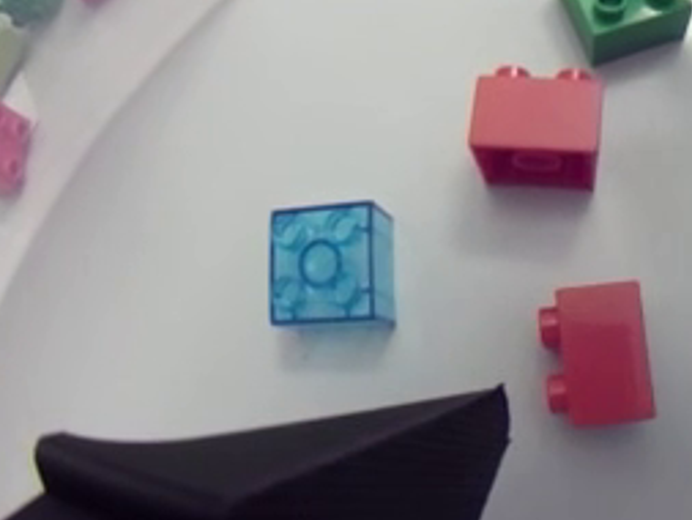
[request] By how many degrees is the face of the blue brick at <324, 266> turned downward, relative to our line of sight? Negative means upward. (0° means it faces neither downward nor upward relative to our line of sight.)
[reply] -9
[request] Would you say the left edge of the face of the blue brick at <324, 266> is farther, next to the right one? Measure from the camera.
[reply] yes
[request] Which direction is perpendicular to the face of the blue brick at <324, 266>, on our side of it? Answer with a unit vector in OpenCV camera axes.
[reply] x=-0.35, y=-0.16, z=-0.92
